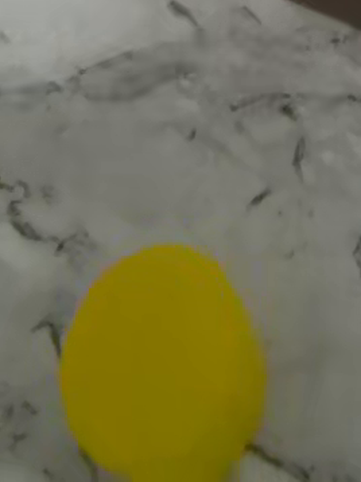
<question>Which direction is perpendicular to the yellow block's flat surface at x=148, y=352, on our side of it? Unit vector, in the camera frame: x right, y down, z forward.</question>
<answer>x=-0.22, y=-0.24, z=-0.95</answer>
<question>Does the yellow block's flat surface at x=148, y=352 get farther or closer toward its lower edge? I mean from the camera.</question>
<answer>closer</answer>
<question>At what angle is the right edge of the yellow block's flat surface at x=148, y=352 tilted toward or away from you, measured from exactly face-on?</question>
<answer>toward me by 14°</answer>
